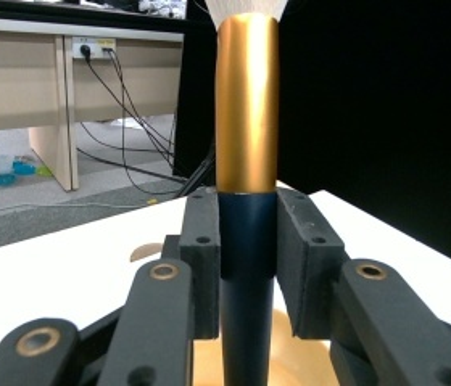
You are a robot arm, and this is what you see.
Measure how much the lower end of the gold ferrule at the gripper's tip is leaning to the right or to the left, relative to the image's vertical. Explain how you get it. Ends: lower [246, 192]; upper [248, 13]
Result: To the left by 1 degree
